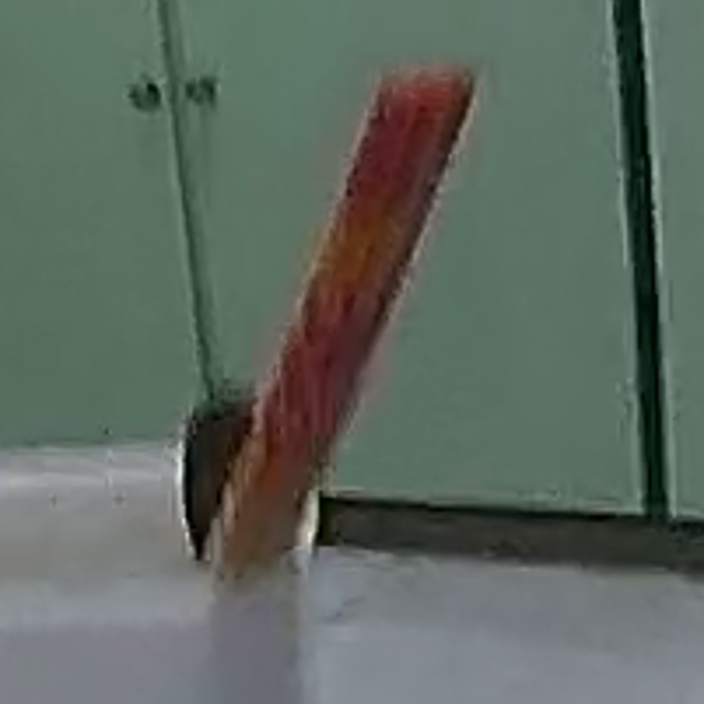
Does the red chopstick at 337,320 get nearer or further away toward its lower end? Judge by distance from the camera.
further away
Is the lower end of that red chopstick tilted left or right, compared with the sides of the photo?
left
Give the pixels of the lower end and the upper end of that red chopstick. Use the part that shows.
232,583 and 442,59
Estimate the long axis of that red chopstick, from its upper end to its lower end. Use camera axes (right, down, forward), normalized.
(-0.32, 0.77, 0.55)
